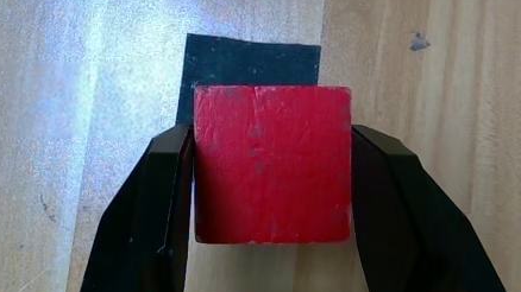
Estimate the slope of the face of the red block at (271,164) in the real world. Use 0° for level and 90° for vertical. 6 deg
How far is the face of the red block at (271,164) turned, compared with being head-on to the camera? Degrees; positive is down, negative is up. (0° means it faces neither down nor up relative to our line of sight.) 3
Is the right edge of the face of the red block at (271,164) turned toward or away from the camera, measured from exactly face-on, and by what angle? away by 5 deg
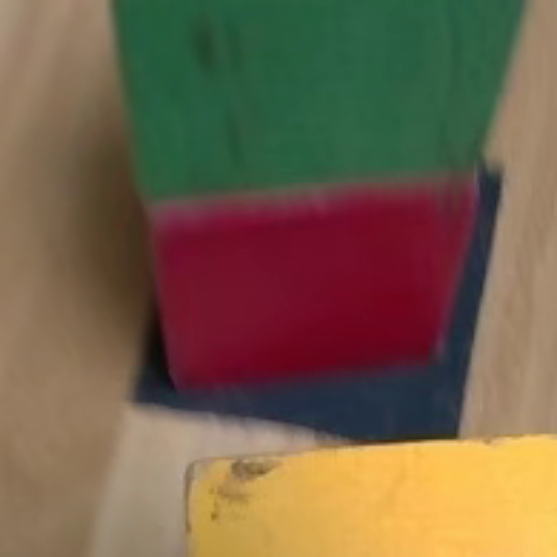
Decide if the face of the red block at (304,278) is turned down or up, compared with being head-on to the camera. down
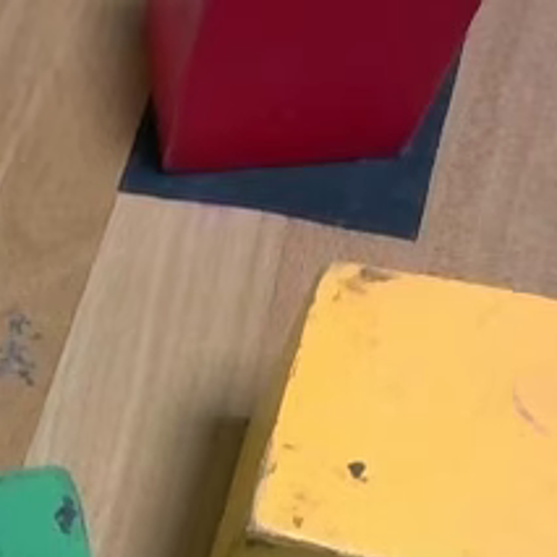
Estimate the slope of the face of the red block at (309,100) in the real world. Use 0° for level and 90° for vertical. 87 deg
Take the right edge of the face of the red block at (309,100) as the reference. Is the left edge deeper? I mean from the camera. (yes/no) no
